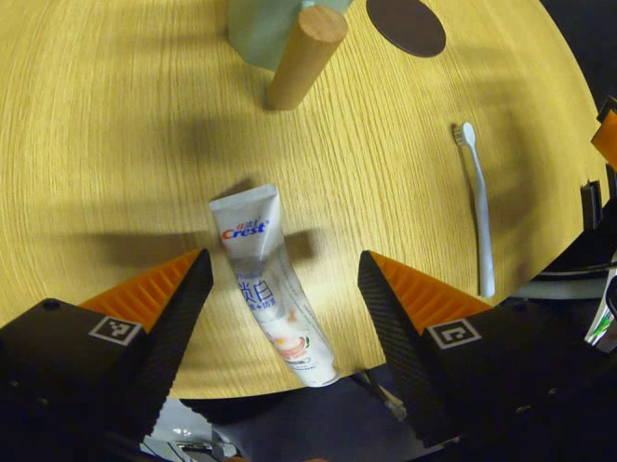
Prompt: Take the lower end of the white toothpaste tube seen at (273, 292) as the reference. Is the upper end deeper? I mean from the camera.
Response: No.

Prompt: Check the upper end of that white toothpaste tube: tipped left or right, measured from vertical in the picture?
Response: Left.

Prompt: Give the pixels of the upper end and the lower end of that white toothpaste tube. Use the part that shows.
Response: (230, 193) and (323, 385)

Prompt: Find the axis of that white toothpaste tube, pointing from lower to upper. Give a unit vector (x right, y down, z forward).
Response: x=-0.32, y=-0.91, z=-0.26

